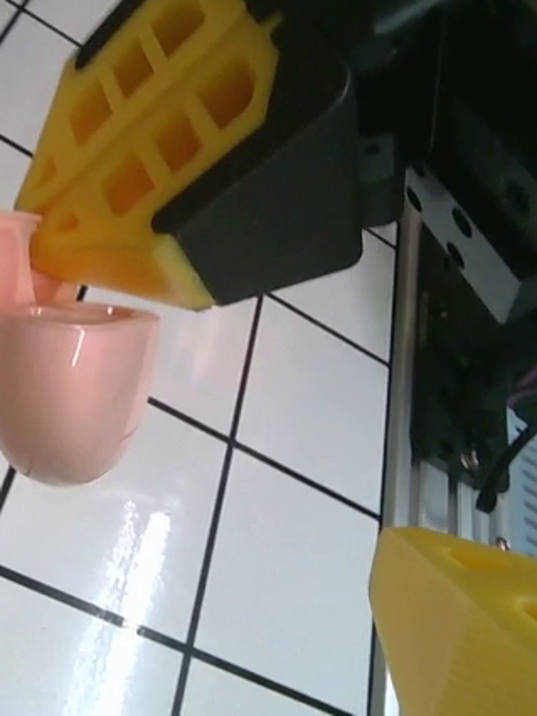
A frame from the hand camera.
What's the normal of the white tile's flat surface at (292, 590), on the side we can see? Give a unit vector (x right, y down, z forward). [0.62, -0.35, -0.70]
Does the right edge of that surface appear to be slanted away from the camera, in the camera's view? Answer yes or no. Yes.
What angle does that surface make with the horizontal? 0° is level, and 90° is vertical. 0 deg.
